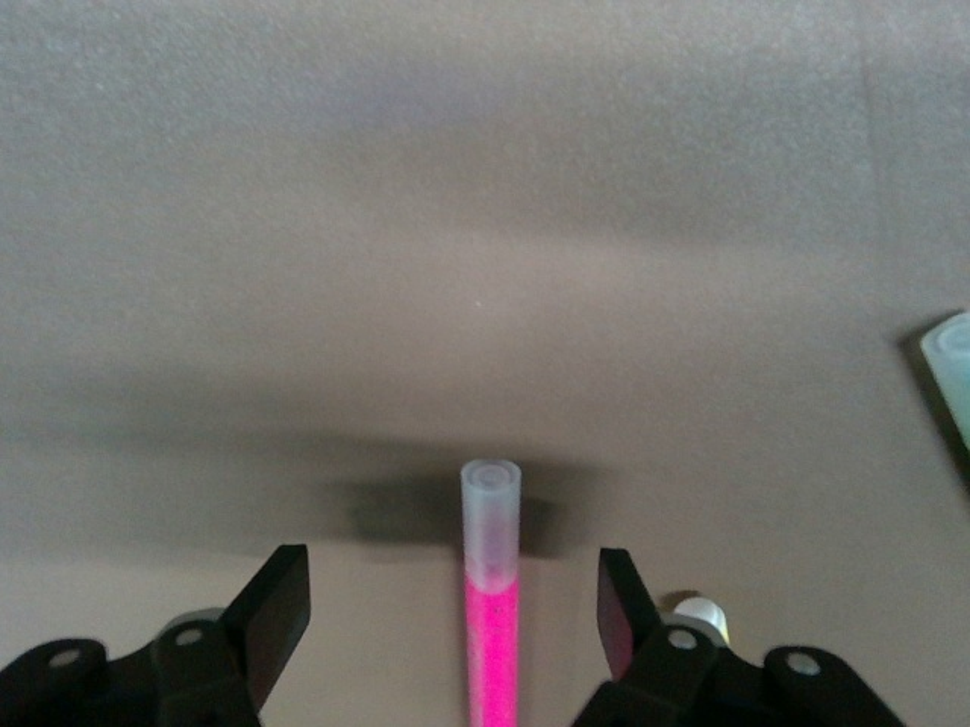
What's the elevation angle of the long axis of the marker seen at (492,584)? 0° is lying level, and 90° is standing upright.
2°
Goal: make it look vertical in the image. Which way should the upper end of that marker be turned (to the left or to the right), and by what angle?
0°
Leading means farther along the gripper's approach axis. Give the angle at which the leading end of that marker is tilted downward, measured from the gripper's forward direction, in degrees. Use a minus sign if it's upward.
70
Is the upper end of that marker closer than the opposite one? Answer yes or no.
Yes
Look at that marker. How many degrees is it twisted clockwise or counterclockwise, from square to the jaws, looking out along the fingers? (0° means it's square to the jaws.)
1° CW
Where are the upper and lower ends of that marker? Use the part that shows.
(493,461) and (491,726)
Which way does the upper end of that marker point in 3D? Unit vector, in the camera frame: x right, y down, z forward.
[0.00, -0.91, -0.42]
